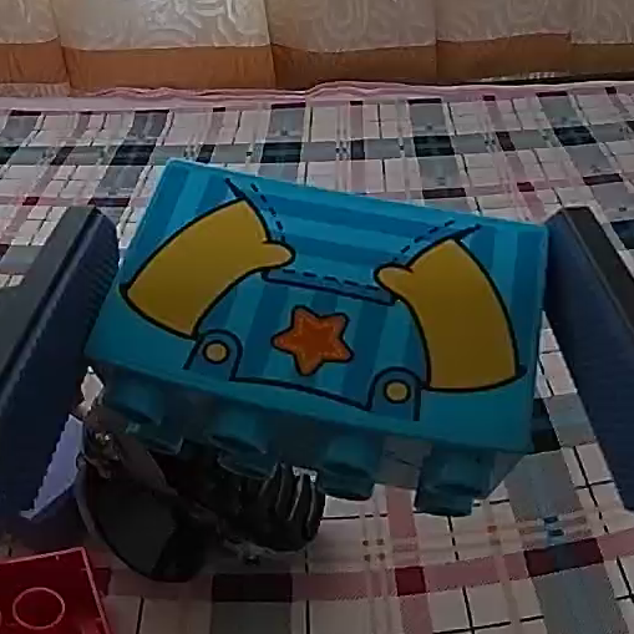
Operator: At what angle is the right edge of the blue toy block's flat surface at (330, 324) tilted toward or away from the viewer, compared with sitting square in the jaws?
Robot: 0 degrees
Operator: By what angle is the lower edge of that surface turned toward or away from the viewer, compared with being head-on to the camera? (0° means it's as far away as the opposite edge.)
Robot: 26 degrees toward
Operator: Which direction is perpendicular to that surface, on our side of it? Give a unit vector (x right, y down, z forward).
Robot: [-0.01, -0.45, -0.89]
